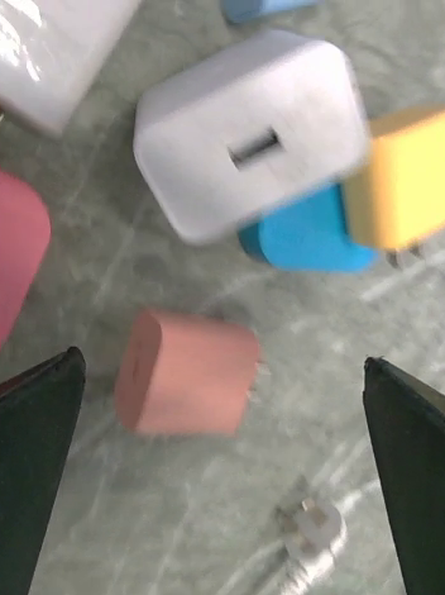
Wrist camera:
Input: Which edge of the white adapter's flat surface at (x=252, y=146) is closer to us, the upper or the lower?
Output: Upper
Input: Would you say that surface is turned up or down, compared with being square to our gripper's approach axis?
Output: Up
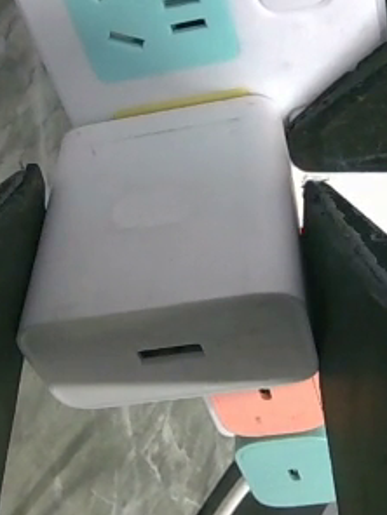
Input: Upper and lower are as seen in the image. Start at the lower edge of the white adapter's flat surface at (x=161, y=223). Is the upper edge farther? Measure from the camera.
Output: Yes
